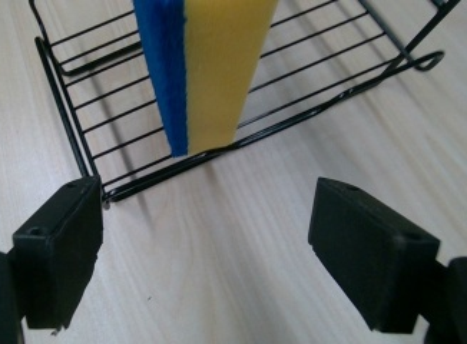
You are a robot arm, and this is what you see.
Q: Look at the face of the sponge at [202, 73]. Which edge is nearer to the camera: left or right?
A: Left
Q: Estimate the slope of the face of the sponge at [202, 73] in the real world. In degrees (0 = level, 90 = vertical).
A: 90°
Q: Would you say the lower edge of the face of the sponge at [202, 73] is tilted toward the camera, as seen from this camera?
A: No
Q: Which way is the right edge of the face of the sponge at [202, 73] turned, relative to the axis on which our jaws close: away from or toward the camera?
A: Away
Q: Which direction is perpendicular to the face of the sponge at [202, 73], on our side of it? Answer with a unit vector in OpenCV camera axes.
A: [0.31, 0.91, -0.26]
